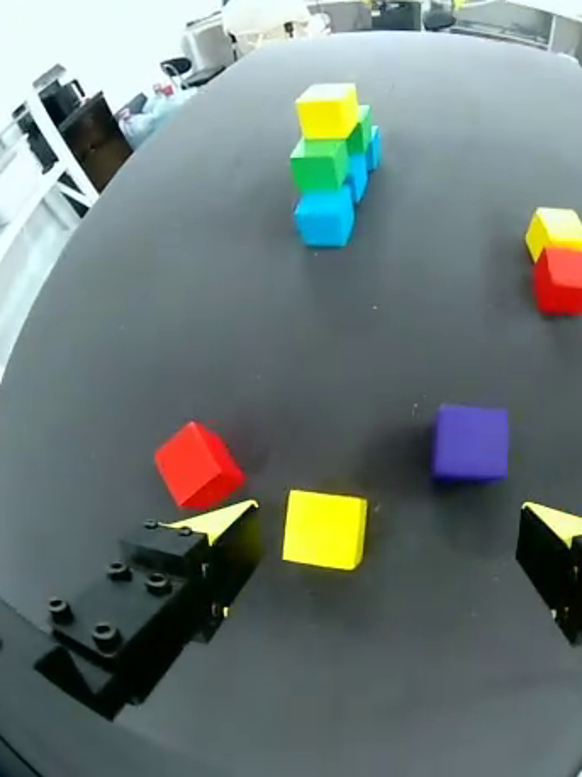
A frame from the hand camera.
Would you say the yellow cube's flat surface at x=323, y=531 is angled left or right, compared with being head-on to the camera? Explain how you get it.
Normal (right, down, forward): (-0.24, -0.36, -0.90)
Result: left
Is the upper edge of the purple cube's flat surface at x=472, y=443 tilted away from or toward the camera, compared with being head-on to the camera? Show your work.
Normal (right, down, forward): (-0.28, -0.34, -0.90)
Result: away
